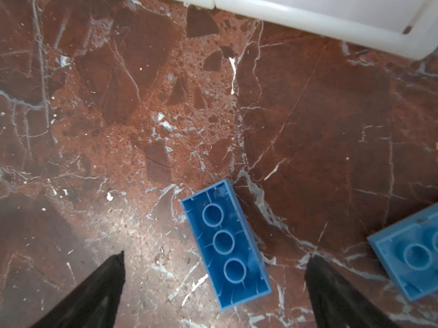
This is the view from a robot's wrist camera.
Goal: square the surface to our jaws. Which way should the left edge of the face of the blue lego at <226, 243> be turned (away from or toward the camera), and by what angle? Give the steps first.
Normal (right, down, forward): x=-0.17, y=-0.03, z=-0.98
Line between the fingertips: x=1.00, y=0.00, z=0.04
Result: Turn it 12 degrees toward the camera
